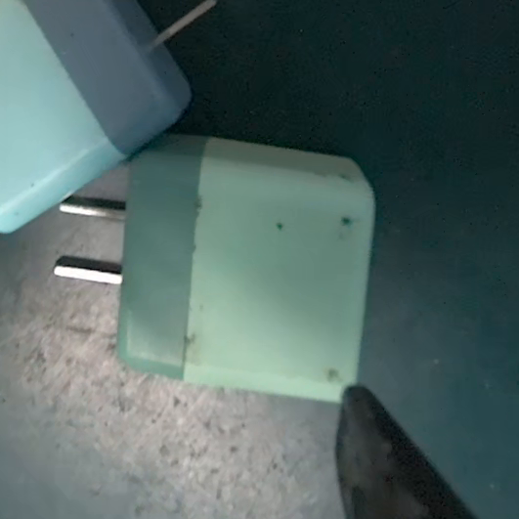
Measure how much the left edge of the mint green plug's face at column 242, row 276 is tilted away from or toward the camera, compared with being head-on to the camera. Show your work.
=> Normal (right, down, forward): (-0.01, 0.32, -0.95)
Result: away from the camera by 2°
